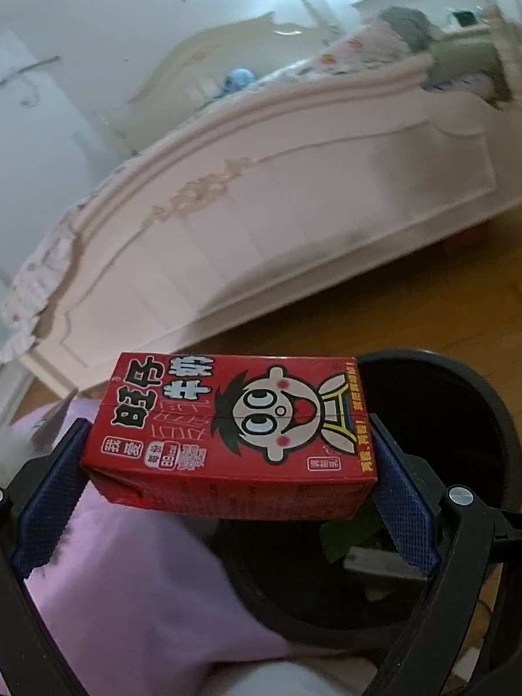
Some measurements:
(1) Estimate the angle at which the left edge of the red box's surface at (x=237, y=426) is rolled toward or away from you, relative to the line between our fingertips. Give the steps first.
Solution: Normal (right, down, forward): x=0.03, y=-0.69, z=-0.72
Line between the fingertips: x=0.99, y=0.00, z=0.11
Result: Away by 3°.
